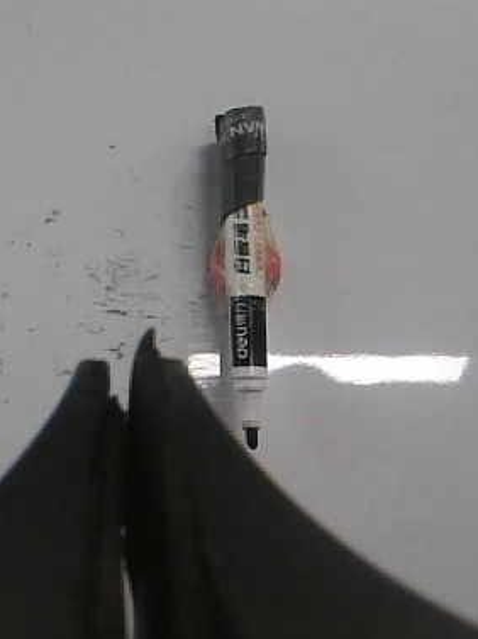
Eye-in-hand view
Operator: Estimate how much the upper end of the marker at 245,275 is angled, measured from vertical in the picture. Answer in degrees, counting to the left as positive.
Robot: 1
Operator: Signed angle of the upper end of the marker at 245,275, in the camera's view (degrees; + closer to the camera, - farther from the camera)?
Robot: -8
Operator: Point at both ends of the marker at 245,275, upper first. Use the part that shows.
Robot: 242,107 and 248,448
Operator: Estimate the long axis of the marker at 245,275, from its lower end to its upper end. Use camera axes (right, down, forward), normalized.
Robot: [-0.01, -1.00, 0.07]
